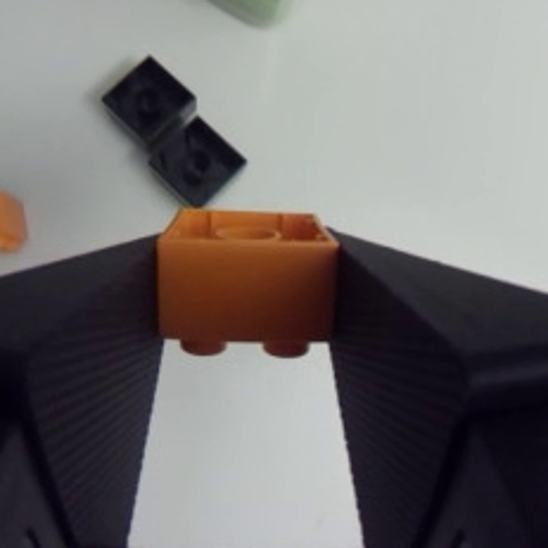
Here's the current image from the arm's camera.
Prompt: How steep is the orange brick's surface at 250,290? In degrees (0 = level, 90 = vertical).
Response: 27 degrees

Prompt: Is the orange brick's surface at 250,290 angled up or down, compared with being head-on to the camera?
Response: down

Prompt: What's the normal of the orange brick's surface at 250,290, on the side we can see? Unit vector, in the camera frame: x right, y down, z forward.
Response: (0.02, 0.38, -0.92)

